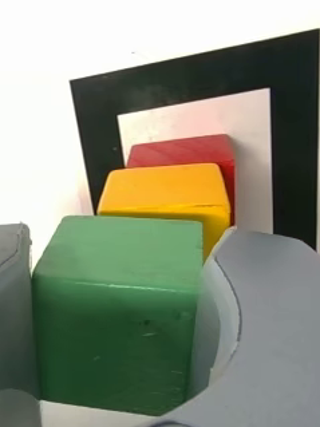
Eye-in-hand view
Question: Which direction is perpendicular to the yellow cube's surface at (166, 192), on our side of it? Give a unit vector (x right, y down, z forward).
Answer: x=-0.04, y=-0.92, z=-0.39

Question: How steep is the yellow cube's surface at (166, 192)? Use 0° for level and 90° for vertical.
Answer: 89 degrees.

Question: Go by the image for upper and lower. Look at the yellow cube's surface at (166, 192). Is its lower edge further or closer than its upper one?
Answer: Closer.

